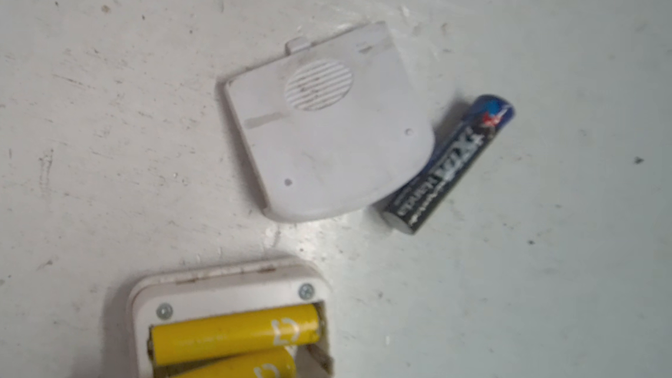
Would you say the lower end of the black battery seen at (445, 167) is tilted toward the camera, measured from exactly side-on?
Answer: yes
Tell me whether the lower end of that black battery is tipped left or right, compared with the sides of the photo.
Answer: left
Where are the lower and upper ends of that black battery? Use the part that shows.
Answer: (395, 228) and (503, 99)
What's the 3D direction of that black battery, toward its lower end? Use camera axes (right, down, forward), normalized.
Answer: x=-0.61, y=0.75, z=-0.27
